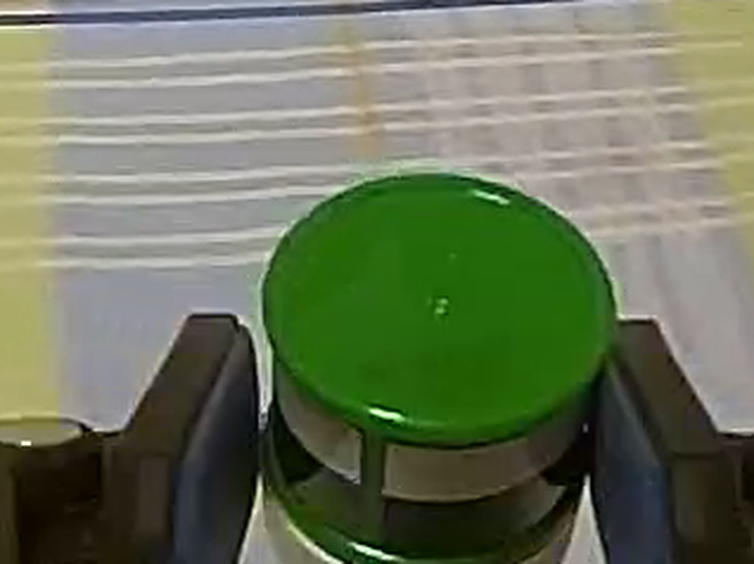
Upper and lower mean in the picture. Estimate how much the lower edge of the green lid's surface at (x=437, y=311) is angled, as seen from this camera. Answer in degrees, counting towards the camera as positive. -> 40
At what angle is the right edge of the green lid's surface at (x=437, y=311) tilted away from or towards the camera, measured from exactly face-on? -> 0 degrees
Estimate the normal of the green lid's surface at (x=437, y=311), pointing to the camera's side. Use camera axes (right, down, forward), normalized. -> [-0.02, -0.66, -0.75]
